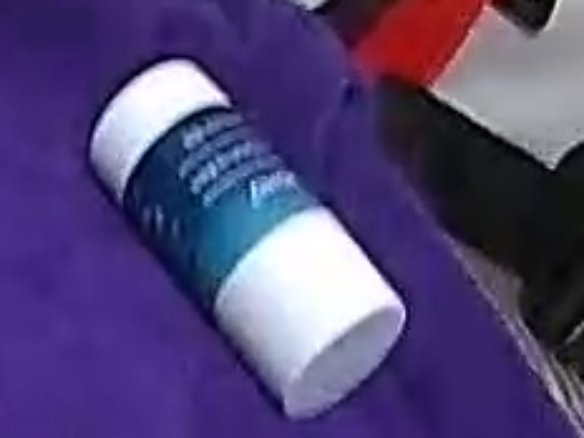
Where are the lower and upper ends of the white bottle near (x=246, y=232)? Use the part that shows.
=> (x=361, y=386) and (x=124, y=84)
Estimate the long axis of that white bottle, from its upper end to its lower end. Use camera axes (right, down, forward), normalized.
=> x=0.60, y=0.71, z=-0.36
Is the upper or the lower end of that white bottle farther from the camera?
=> upper
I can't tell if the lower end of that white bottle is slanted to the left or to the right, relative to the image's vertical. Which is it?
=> right
